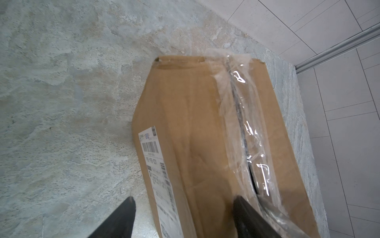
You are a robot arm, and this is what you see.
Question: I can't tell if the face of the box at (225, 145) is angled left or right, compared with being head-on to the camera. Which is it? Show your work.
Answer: Normal (right, down, forward): [0.43, -0.26, -0.86]
Result: right

